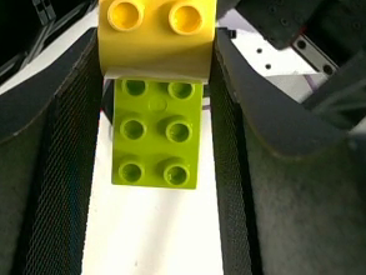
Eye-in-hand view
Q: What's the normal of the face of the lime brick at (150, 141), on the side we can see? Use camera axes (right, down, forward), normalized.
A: (0.08, 0.46, -0.89)
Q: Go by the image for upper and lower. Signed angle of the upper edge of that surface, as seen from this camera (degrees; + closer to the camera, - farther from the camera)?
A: 28
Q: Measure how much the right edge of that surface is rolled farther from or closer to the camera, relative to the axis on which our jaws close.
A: 4 deg farther
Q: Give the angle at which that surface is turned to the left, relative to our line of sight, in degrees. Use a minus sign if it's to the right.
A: -1
